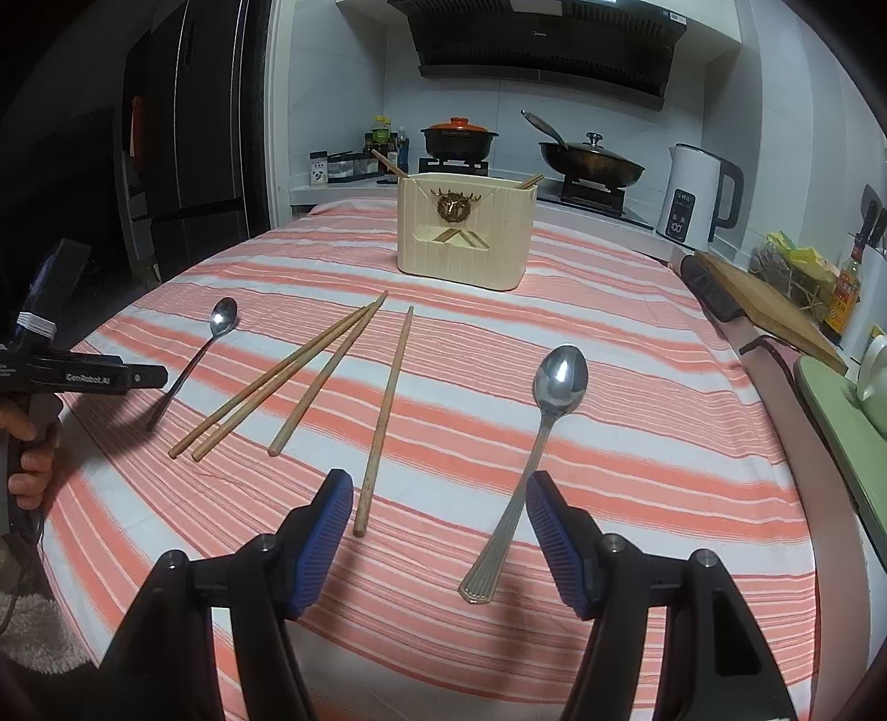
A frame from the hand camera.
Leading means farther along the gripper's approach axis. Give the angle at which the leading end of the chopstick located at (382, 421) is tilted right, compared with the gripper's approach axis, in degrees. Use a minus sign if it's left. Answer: 3
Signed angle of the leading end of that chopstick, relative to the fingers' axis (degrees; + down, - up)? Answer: -24
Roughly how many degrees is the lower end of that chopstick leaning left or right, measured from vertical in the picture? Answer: 13° left
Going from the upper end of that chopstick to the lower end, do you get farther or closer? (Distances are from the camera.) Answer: closer
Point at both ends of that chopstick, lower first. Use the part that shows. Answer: (357, 537) and (411, 305)
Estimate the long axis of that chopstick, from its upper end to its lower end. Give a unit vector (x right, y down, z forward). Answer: (-0.04, 0.57, -0.82)
